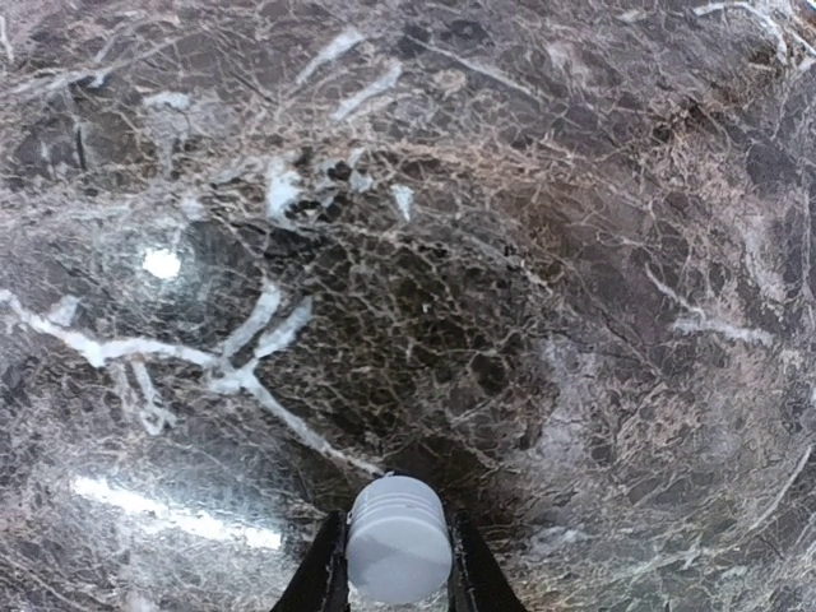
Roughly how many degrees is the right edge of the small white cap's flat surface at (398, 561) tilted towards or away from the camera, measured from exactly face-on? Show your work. Normal (right, down, forward): (0.03, 0.08, -1.00)
Result: away by 1 deg
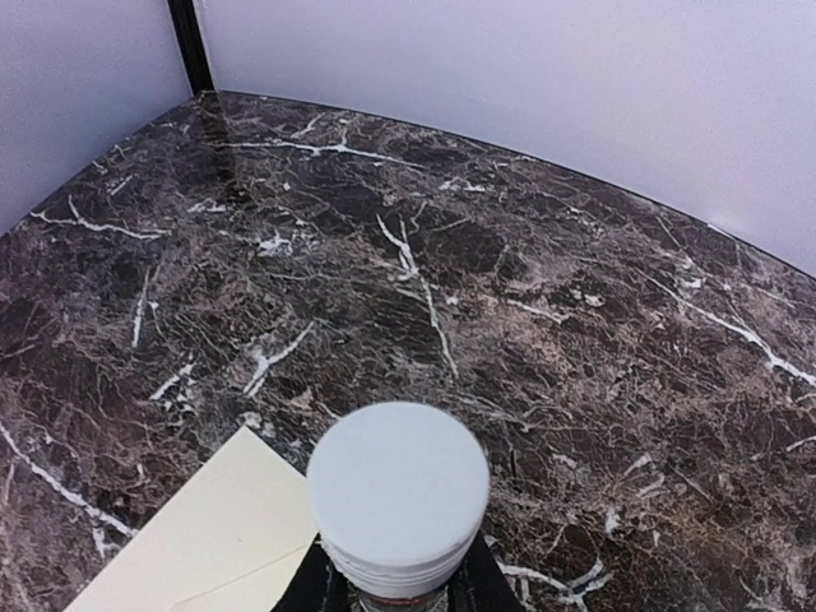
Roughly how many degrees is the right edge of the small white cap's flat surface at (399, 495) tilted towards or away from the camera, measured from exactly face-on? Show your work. Normal (right, down, forward): (0.04, -0.56, -0.83)
Result: away by 2 deg
